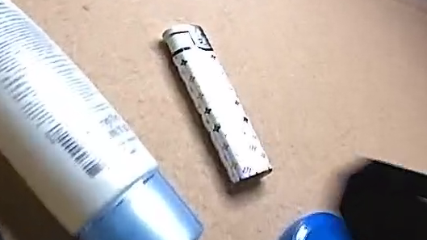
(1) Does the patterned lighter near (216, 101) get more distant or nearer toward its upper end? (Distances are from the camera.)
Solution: more distant
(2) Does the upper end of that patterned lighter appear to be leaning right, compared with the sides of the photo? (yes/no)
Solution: no
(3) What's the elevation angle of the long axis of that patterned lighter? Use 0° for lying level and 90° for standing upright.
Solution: 0°
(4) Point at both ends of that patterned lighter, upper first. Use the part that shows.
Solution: (178, 22) and (254, 181)
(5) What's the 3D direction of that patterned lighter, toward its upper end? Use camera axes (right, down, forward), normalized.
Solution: [-0.41, -0.87, 0.27]
